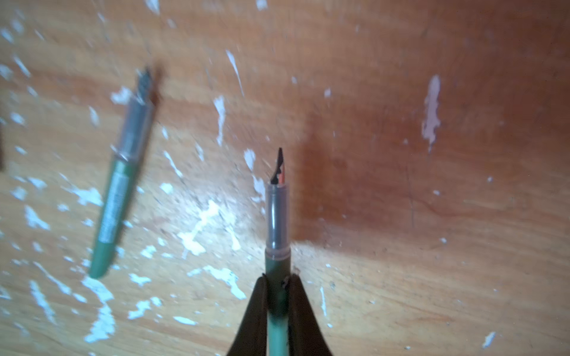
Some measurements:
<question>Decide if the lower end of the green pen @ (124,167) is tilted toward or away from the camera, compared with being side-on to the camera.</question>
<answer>away</answer>
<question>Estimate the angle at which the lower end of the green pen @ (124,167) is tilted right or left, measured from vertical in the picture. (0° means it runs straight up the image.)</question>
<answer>16° left</answer>
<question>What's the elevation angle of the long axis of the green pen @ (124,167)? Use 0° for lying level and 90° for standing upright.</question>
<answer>2°</answer>
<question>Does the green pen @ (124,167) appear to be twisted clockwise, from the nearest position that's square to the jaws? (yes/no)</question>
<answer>yes</answer>
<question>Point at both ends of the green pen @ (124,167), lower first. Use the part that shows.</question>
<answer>(94,278) and (152,70)</answer>
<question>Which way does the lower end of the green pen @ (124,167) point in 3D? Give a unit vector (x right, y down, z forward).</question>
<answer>x=-0.45, y=0.86, z=0.24</answer>
